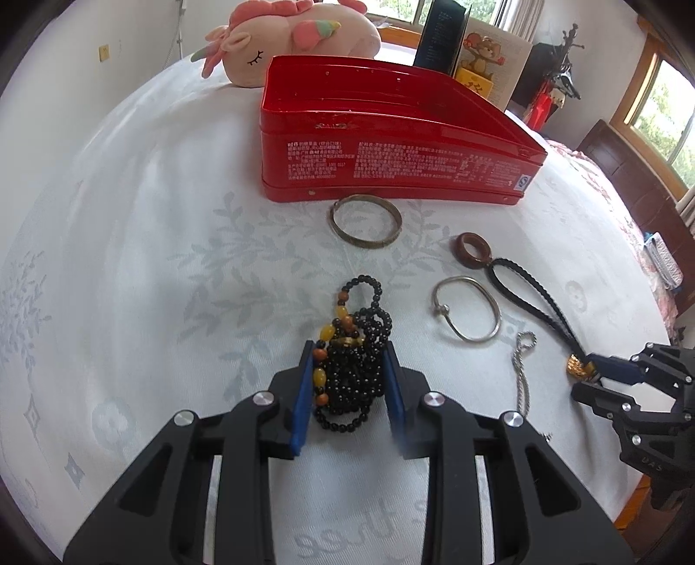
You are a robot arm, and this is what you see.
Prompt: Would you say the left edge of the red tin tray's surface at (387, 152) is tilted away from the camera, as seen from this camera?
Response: No.

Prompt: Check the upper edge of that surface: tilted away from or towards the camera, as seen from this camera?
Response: Towards the camera.

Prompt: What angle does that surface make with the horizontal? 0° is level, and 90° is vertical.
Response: 89°.

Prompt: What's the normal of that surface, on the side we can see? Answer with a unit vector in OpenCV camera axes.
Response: [0.20, 0.83, -0.52]

